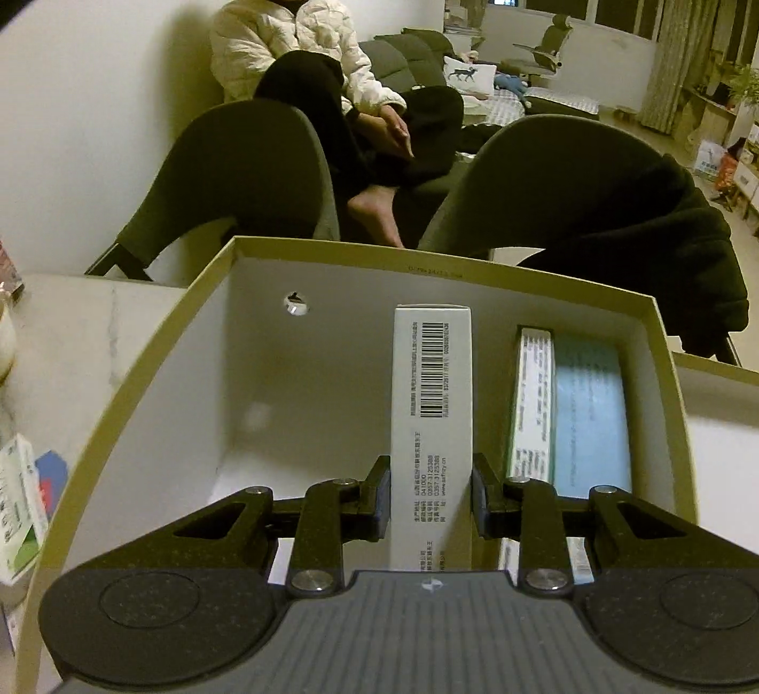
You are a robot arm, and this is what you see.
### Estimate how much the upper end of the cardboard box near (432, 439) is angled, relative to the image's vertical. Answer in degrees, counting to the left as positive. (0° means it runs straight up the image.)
1

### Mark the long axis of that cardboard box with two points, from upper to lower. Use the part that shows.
(430, 306) and (434, 571)

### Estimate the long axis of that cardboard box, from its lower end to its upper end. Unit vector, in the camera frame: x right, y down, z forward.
[0.03, -0.94, 0.34]

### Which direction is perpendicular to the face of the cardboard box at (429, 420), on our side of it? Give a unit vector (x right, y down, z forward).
[-0.09, -0.35, -0.93]

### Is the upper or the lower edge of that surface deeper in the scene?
upper

